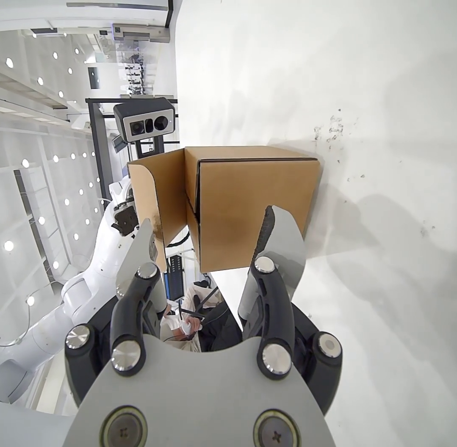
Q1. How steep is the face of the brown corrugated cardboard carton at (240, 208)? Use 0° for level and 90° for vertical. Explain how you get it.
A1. Normal (right, down, forward): [0.26, 0.52, -0.81]
Up: [-0.93, 0.10, -0.36]
Result: 84°

